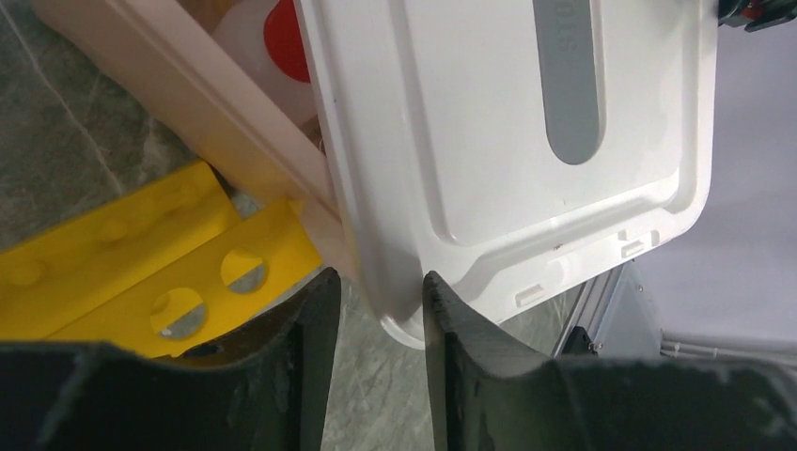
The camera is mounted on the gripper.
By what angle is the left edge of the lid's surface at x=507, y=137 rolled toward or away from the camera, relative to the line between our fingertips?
Toward by 28 deg.
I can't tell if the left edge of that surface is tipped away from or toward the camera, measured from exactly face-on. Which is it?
Toward.
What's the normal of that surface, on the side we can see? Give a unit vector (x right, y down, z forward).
x=0.46, y=0.14, z=-0.87
